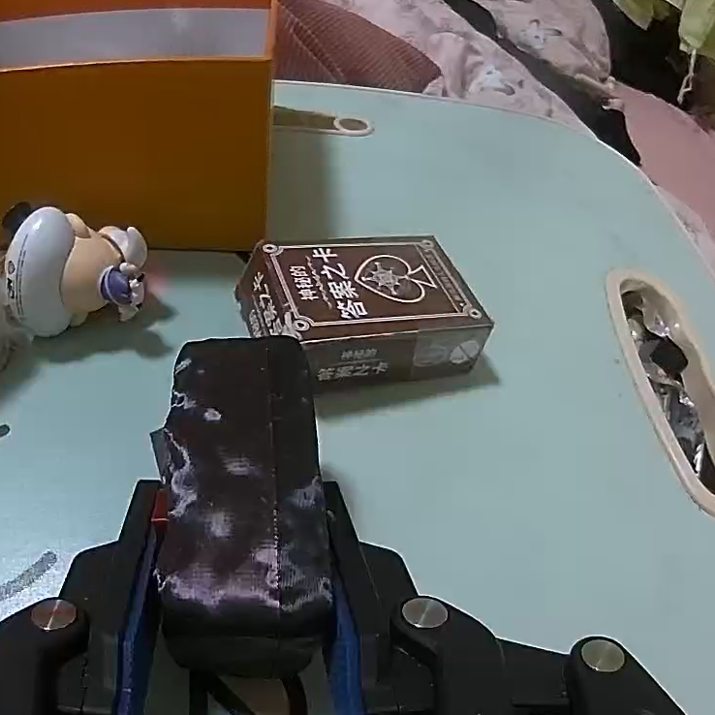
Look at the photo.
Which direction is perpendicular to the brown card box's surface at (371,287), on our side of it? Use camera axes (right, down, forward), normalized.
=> (0.22, -0.65, -0.73)
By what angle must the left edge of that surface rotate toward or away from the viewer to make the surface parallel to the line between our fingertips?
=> turn it away from the viewer by 3°
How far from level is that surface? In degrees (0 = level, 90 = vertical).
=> 4°
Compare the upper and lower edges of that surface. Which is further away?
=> the upper edge
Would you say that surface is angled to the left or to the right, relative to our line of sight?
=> to the right
